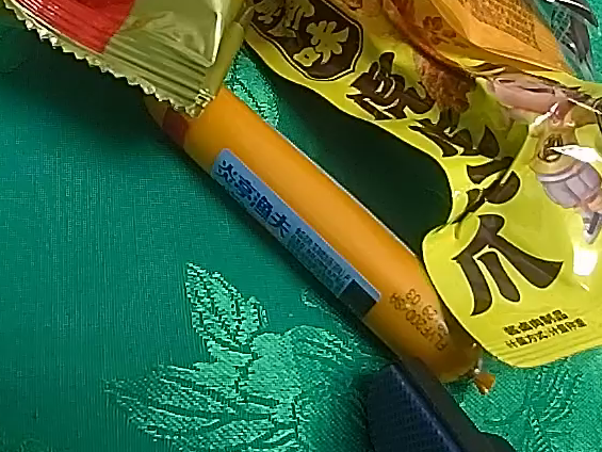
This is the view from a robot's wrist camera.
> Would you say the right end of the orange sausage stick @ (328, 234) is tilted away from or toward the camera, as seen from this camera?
toward
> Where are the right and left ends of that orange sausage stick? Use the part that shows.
(482, 391) and (166, 82)
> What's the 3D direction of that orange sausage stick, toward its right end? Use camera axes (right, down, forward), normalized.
(0.71, 0.68, -0.20)
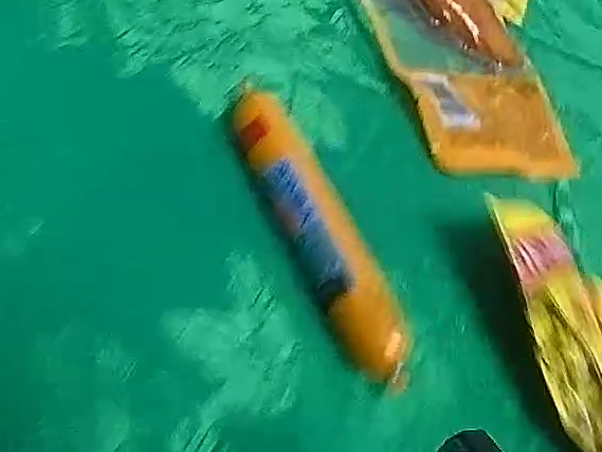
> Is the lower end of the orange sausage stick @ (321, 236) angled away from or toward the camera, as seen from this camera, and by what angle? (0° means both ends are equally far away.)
20° toward
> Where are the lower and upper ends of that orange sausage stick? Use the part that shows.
(398, 384) and (239, 92)
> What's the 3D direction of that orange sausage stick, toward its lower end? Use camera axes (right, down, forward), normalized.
(0.45, 0.82, -0.35)
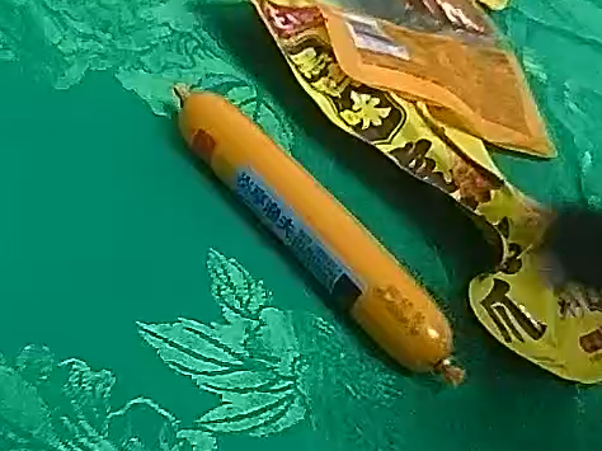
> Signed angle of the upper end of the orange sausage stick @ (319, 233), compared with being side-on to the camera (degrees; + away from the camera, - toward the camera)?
19
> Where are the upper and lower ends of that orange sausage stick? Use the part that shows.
(173, 90) and (457, 384)
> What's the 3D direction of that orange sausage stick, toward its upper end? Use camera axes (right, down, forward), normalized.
(-0.66, -0.68, 0.32)
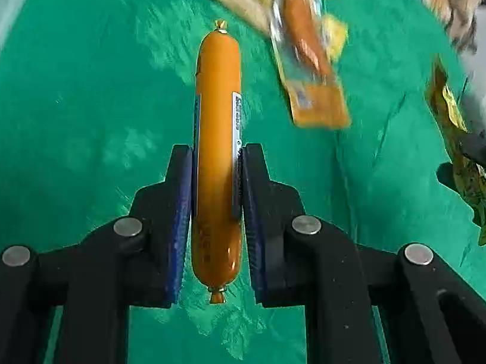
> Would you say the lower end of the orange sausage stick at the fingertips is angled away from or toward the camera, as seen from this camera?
toward
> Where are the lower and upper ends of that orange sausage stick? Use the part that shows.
(215, 303) and (218, 21)
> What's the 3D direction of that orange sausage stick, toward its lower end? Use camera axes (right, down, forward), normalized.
(0.02, 0.98, -0.20)
